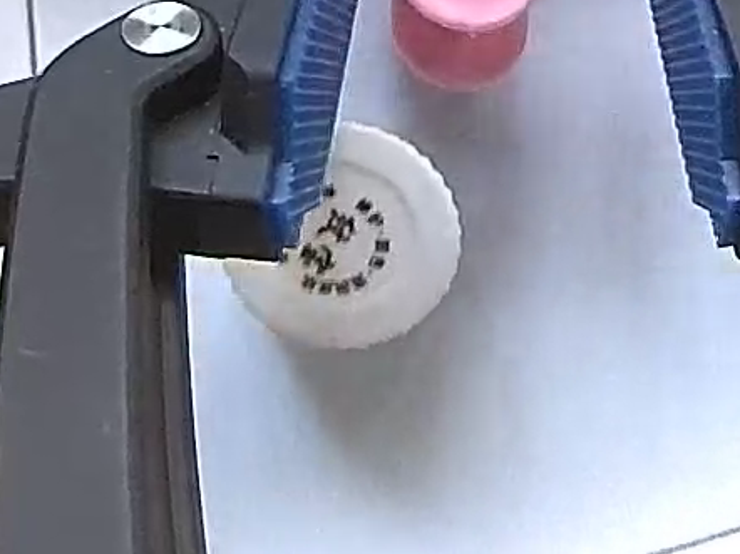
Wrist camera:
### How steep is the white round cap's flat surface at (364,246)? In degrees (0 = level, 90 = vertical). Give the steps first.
Normal (right, down, forward): [-0.01, 0.07, -1.00]
Up: [-0.04, 0.03, -1.00]
Result: 3 deg

